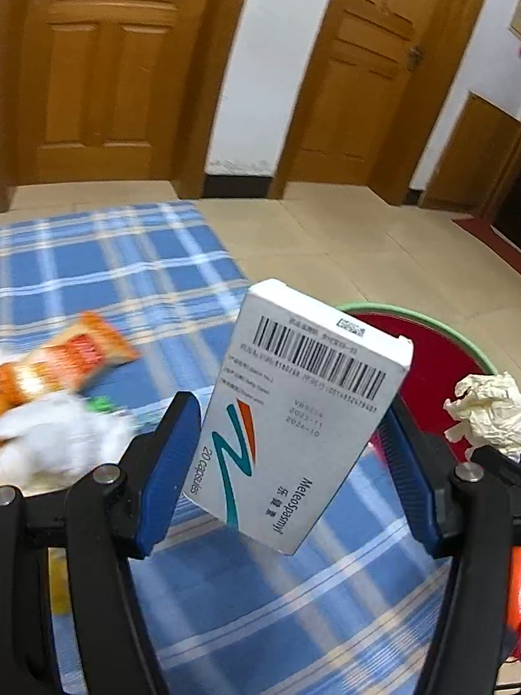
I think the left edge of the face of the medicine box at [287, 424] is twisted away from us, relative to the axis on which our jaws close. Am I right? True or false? true
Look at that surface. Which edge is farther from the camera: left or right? left
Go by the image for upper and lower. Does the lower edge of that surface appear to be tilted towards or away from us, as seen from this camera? away
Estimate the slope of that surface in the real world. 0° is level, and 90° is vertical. 68°
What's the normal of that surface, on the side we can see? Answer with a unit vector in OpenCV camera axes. x=-0.39, y=0.28, z=-0.88
